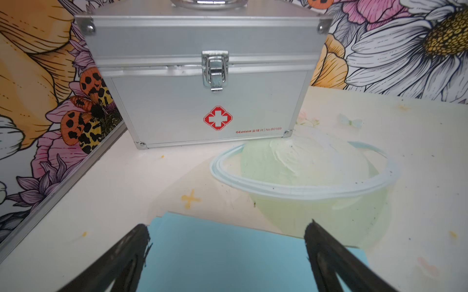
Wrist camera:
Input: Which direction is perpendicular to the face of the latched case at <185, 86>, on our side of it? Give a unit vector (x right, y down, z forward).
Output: (0.16, 0.71, -0.69)
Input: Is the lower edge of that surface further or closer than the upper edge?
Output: Further
